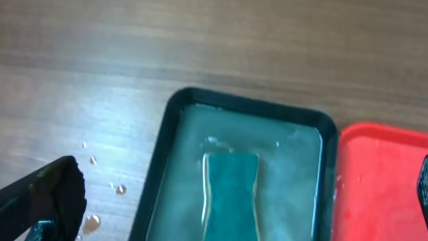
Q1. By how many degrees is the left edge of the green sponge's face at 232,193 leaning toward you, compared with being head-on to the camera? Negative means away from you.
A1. -1

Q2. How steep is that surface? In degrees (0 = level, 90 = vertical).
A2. 2 degrees

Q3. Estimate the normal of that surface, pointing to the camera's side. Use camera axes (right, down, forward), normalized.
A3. x=-0.07, y=-0.22, z=-0.97

